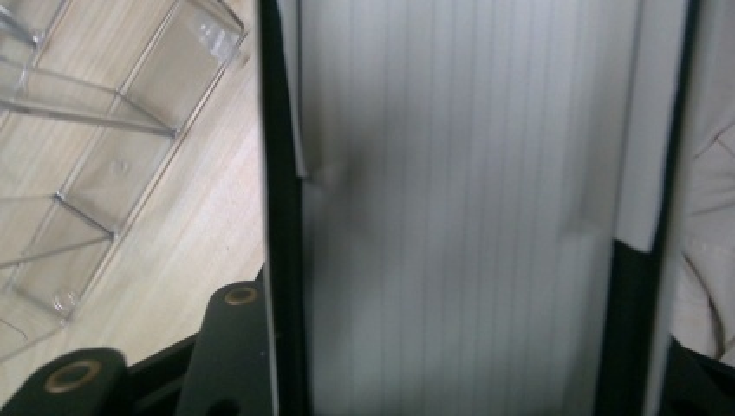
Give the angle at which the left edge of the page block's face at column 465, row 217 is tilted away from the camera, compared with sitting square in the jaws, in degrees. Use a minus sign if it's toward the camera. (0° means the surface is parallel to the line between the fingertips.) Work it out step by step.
Normal (right, down, forward): x=0.00, y=0.15, z=-0.99
Line between the fingertips: x=1.00, y=0.00, z=0.00
Result: 0

